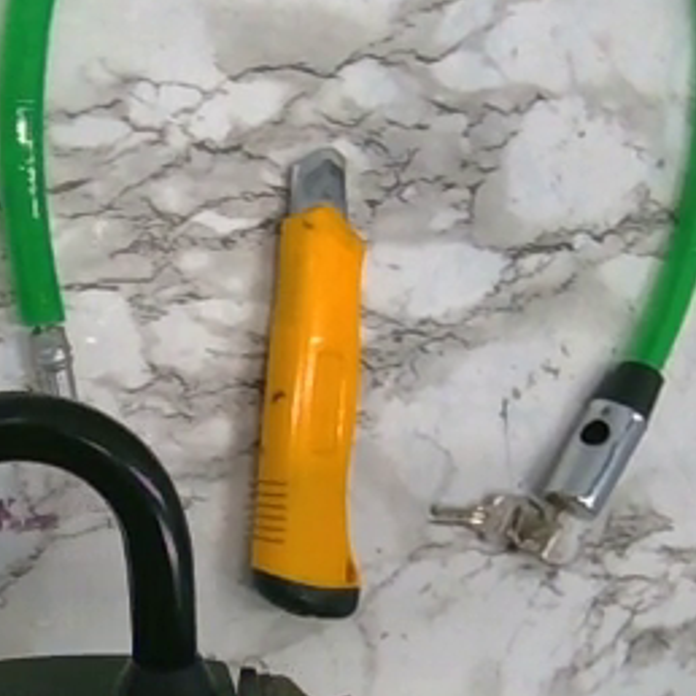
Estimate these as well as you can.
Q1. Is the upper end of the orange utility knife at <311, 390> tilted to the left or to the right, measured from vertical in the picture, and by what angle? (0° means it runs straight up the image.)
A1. 4° right

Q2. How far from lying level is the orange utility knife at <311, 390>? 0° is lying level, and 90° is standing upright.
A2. 5°

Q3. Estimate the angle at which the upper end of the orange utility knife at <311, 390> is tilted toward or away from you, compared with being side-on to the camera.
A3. 1° away

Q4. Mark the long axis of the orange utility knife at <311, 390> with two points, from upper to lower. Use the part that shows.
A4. <326, 152> and <296, 614>

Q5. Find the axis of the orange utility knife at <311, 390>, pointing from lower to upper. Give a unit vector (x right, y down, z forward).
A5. x=0.05, y=-1.00, z=0.06

